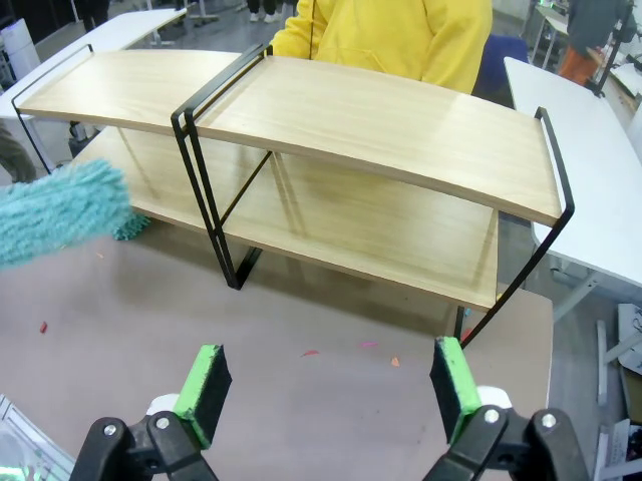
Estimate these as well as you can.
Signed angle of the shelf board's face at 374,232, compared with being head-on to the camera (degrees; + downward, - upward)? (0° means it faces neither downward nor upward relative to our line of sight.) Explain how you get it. Normal (right, down, forward): [0.02, -0.62, -0.79]
Result: -40
